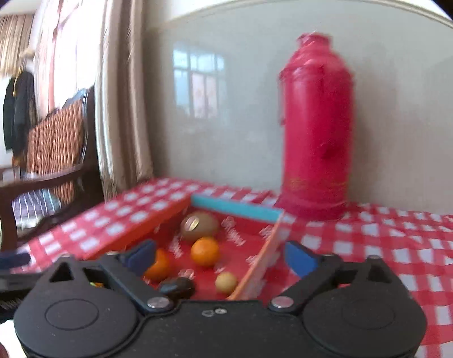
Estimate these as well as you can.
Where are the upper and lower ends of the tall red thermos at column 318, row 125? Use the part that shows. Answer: column 307, row 32 and column 315, row 220
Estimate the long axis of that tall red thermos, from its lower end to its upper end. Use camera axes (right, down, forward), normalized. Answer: x=-0.10, y=-0.95, z=-0.29
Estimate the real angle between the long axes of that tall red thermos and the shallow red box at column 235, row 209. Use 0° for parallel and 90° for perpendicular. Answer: 86 deg
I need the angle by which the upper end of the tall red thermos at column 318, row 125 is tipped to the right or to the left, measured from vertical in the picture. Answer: To the left by 2 deg
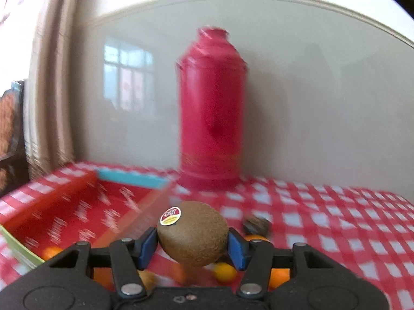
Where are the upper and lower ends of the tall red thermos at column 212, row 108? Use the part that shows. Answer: column 211, row 27 and column 210, row 190
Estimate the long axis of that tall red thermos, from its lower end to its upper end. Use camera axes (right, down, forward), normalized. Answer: x=0.02, y=-0.97, z=-0.25
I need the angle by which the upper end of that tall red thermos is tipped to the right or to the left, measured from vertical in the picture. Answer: 0 deg
